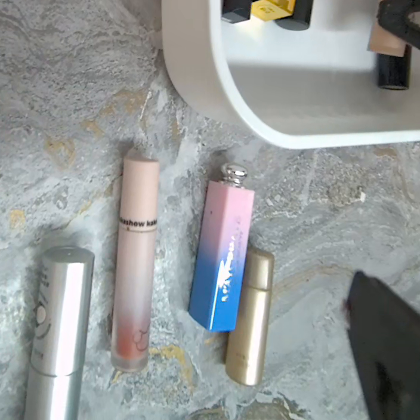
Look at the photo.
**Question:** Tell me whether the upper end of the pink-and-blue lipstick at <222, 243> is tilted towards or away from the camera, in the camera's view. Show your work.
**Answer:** Ends: upper <231, 165>; lower <212, 332>
Axis, lower to upper (right, down, forward): x=0.15, y=-0.98, z=-0.15
Result: Towards

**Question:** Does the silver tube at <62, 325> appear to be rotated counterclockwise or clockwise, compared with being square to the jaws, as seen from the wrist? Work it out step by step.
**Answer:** Ends: upper <72, 245>; lower <51, 419>
Axis, lower to upper (right, down, forward): x=0.12, y=-0.98, z=-0.18
Fingers: x=-0.10, y=-0.70, z=0.70
Result: Clockwise

